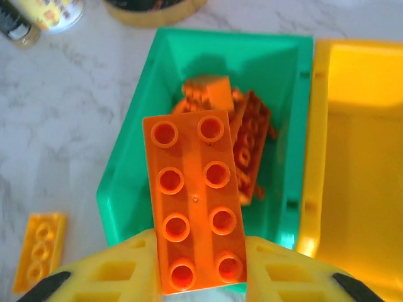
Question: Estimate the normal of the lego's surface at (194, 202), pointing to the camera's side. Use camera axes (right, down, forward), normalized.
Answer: [0.01, -0.15, -0.99]

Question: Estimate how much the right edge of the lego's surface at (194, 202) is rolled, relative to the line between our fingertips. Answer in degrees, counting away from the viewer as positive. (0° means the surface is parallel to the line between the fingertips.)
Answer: 1

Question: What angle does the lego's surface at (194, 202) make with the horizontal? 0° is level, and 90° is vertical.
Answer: 16°

